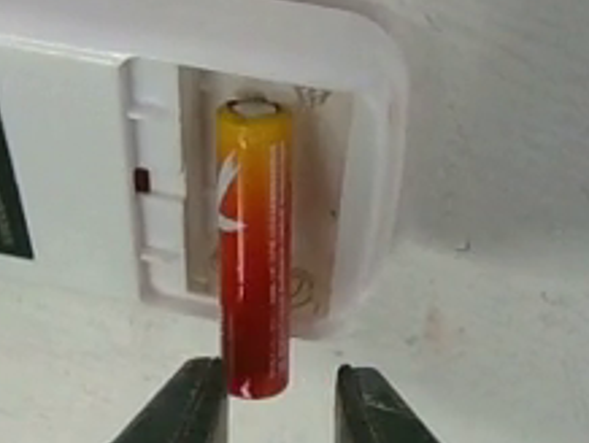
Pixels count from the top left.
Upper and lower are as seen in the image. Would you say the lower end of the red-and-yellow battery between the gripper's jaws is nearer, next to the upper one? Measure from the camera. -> No.
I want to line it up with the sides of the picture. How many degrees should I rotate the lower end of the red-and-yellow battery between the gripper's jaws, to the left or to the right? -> 0°.
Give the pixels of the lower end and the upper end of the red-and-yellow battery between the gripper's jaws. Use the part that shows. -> x=255, y=398 and x=255, y=101
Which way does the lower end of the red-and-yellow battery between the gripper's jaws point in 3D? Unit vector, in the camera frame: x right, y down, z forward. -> [-0.02, 0.84, 0.54]
